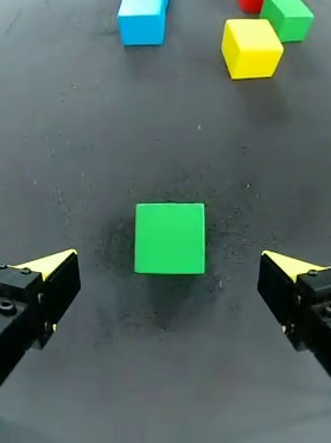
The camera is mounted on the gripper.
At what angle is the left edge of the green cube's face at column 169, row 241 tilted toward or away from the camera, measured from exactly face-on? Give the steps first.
Normal (right, down, forward): x=-0.07, y=-0.08, z=-0.99
Result: Away from the camera by 3°
